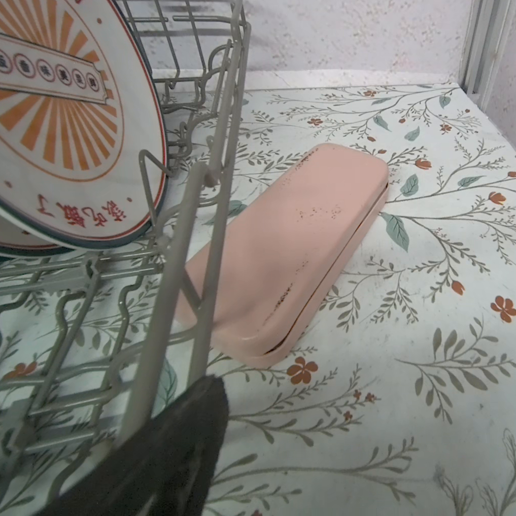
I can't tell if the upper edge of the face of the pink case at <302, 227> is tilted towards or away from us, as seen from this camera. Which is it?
away from us
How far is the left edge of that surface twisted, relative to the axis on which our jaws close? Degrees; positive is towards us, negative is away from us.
3
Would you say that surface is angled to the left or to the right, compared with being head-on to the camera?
to the left
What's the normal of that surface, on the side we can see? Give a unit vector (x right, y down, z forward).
x=-0.19, y=-0.65, z=-0.74
